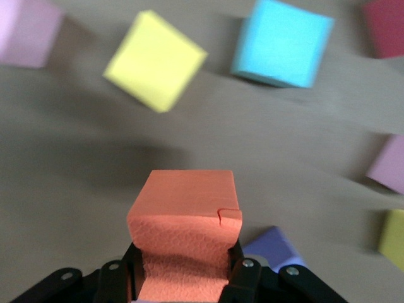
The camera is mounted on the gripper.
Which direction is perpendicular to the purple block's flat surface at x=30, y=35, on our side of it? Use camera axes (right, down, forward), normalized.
x=0.87, y=0.46, z=0.16

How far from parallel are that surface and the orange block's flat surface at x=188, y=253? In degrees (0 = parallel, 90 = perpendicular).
88°

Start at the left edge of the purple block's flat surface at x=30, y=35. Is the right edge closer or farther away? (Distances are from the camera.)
farther away

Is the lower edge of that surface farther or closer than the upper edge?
farther

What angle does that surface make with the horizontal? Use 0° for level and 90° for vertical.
88°

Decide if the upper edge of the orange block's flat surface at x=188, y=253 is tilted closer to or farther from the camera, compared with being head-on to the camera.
closer to the camera

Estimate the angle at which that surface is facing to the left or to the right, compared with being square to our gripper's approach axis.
3° to the left

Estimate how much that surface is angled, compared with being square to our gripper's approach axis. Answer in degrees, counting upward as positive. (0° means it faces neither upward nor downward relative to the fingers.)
-13

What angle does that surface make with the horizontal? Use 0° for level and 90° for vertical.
7°

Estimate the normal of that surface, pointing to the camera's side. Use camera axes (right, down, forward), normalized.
x=-0.04, y=0.33, z=-0.94

